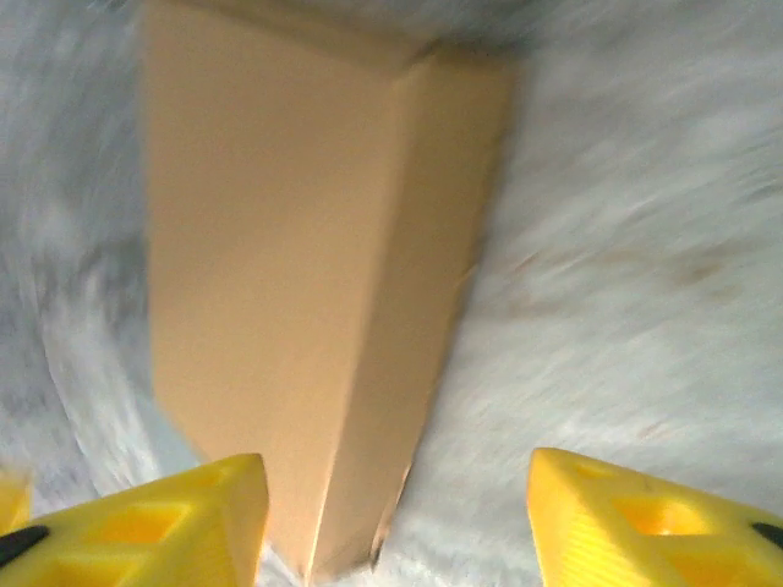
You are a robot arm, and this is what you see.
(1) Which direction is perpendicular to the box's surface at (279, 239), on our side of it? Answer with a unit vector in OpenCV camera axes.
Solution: (-0.65, 0.25, -0.71)
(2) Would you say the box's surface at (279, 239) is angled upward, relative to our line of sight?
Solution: no
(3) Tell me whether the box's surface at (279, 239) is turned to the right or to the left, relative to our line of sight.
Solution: left
